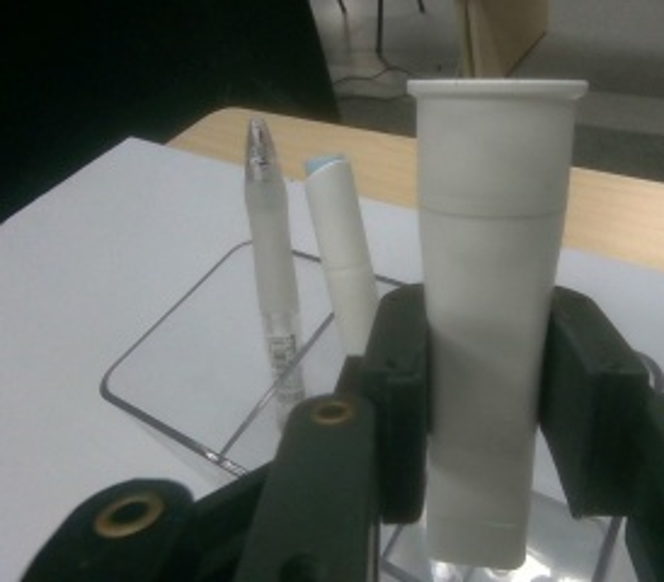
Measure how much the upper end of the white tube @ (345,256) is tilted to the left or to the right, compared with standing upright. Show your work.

Ends: upper (325,156); lower (364,353)
Axis, lower to upper (right, down, forward): [-0.19, -0.95, -0.24]
Up: [-0.29, -0.67, -0.69]
Result: Right by 11 deg.

